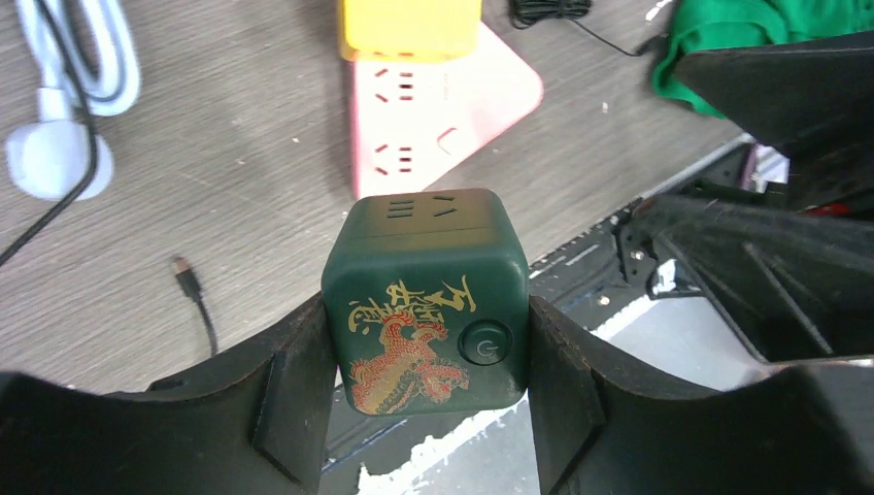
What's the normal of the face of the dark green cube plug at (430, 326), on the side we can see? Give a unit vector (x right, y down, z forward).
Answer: [0.02, 0.36, -0.93]
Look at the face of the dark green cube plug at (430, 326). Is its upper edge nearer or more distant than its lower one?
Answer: Nearer.
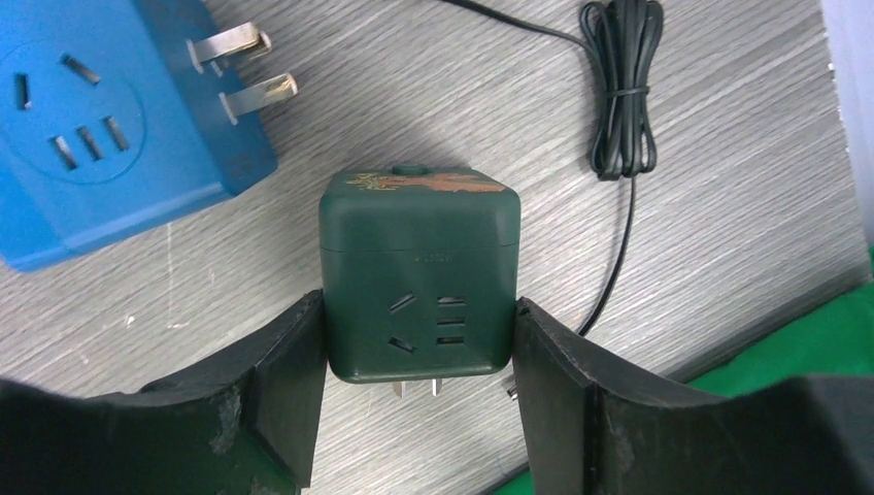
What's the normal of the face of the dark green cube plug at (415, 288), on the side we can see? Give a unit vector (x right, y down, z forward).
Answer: [0.12, 0.25, -0.96]
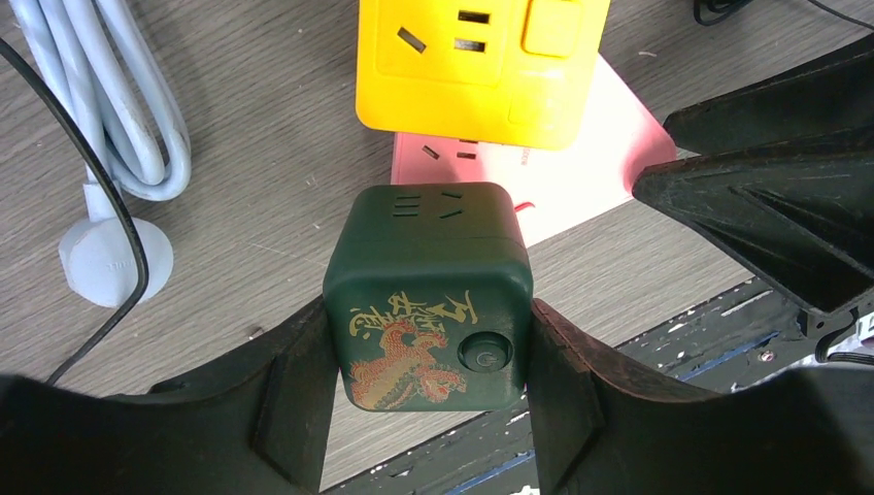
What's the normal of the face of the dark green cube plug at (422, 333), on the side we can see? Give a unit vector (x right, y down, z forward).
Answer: [0.01, 0.45, -0.89]
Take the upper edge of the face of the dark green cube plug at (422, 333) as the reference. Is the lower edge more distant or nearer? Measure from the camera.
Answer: More distant.
